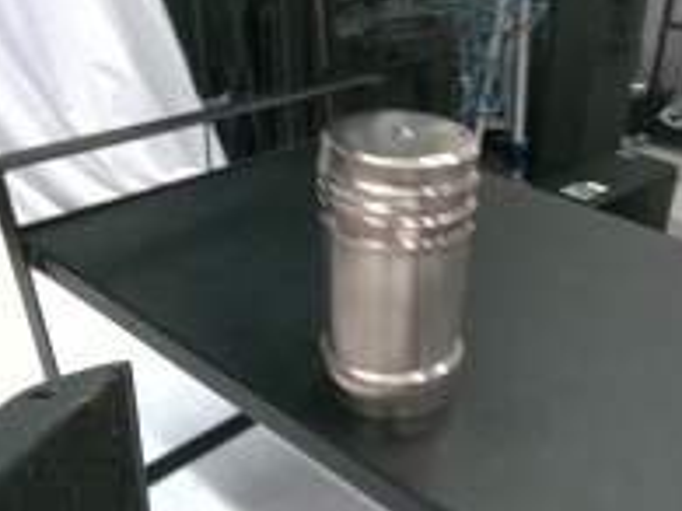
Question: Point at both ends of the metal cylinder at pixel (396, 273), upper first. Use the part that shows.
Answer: (402, 109) and (390, 431)

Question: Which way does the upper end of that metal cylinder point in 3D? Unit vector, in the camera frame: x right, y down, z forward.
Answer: [0.00, -0.90, -0.43]

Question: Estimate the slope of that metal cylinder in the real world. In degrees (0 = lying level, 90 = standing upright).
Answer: 89 degrees

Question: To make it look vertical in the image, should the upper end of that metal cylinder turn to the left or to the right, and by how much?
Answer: turn it to the left by 2 degrees

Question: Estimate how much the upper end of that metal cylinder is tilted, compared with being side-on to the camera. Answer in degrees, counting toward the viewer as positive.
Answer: 28

